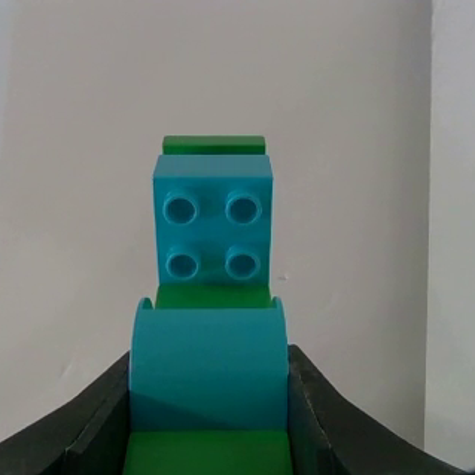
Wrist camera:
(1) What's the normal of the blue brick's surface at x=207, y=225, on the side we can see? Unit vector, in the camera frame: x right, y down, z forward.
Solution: [0.01, 0.28, -0.96]
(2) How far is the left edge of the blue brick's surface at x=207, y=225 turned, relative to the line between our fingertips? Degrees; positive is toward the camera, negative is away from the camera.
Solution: 0
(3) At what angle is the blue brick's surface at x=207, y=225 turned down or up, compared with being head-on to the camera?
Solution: 15 deg down
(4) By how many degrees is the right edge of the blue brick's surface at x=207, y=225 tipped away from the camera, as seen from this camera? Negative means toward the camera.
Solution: -3
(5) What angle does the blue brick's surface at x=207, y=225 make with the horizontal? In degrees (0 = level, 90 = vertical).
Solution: 88 deg
